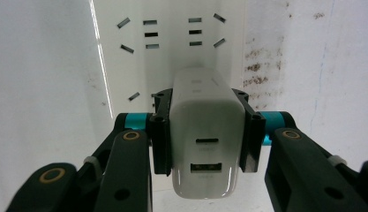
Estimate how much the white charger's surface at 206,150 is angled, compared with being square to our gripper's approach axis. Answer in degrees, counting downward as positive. 3
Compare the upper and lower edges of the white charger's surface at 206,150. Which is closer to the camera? upper
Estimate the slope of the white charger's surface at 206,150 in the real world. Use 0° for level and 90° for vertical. 6°
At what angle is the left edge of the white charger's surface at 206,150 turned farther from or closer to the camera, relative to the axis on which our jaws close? closer by 1°
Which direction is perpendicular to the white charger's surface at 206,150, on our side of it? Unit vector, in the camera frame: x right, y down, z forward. x=0.04, y=0.36, z=-0.93
